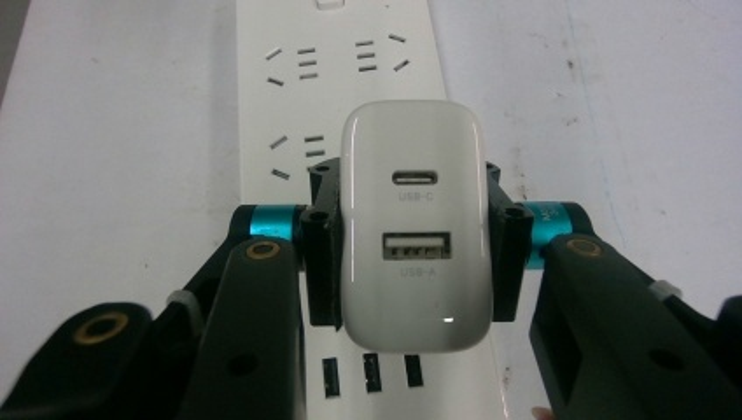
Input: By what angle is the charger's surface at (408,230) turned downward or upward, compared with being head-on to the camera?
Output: 8° up
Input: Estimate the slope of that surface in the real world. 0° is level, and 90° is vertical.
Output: 6°
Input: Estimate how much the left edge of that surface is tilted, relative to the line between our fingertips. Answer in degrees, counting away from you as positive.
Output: 5
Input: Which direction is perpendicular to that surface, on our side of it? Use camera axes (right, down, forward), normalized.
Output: [-0.08, -0.18, -0.98]
